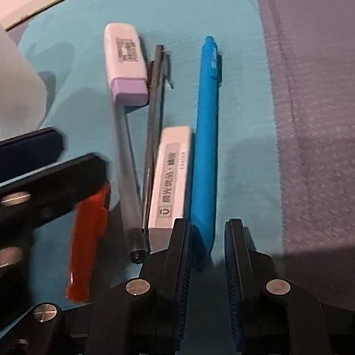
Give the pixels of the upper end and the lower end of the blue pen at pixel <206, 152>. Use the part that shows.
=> <211, 36> and <200, 268>
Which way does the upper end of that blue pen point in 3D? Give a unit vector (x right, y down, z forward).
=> x=0.08, y=-0.89, z=0.44
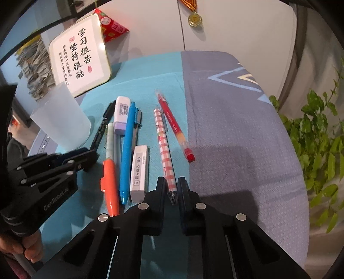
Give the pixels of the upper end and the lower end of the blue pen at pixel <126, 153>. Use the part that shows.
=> <133, 102> and <124, 204>
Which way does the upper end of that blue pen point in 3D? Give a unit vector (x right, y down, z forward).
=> x=-0.09, y=-0.81, z=0.58
